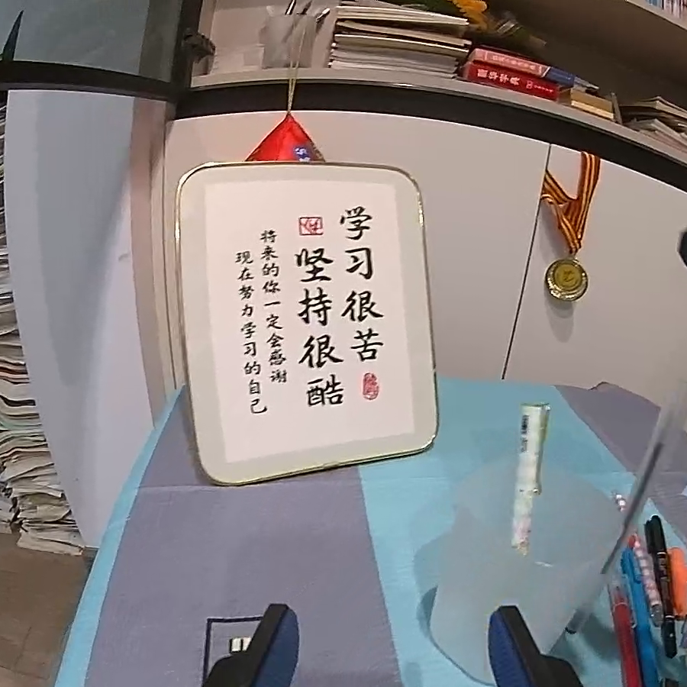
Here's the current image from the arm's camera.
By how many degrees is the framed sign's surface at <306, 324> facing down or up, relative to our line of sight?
Up by 8 deg.
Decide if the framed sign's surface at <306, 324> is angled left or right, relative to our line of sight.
Right.
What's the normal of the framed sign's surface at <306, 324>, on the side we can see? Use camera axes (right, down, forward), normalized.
x=0.32, y=-0.08, z=-0.95
